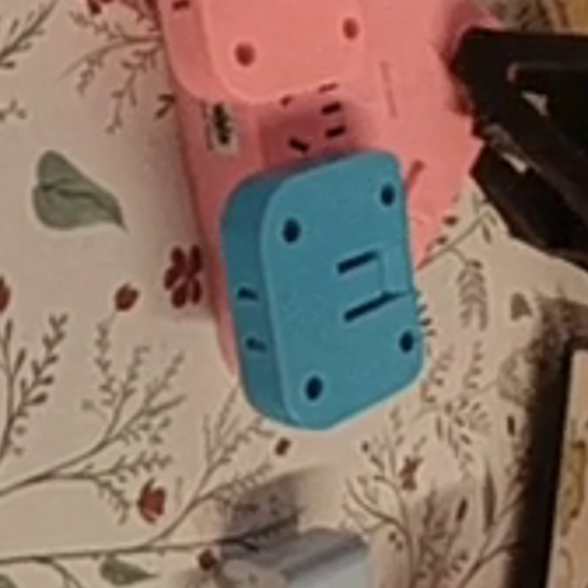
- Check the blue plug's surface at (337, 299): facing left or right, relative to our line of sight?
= Right.
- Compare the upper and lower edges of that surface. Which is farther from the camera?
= The lower edge.
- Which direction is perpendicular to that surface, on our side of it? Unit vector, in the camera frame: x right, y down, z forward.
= (0.69, 0.09, -0.72)
